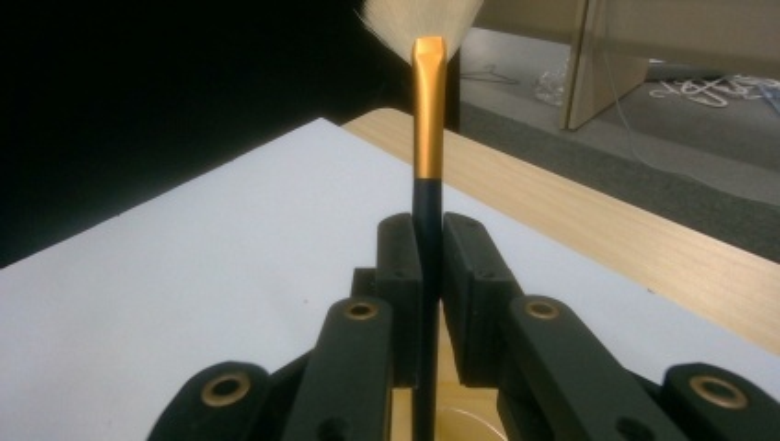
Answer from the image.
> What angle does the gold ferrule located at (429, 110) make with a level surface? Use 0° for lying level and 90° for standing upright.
54°
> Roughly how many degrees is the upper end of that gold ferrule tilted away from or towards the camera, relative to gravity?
away by 35°
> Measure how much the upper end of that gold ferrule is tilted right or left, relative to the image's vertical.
right by 2°
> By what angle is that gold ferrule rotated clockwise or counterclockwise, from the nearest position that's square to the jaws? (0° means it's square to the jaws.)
clockwise by 1°
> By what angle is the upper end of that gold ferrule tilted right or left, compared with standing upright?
right by 7°
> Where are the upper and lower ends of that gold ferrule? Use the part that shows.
(431, 37) and (427, 177)
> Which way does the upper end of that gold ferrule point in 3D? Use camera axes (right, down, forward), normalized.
x=0.02, y=-0.99, z=-0.12
